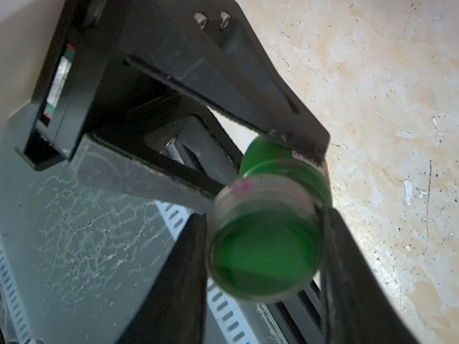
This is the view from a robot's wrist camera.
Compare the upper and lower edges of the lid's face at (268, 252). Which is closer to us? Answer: upper
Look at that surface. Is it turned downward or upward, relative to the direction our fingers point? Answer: up
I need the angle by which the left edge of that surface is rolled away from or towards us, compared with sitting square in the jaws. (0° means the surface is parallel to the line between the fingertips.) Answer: 4° towards
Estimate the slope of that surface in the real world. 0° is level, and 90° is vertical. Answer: 33°
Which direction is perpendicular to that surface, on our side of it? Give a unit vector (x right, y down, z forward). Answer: [-0.01, 0.51, -0.86]
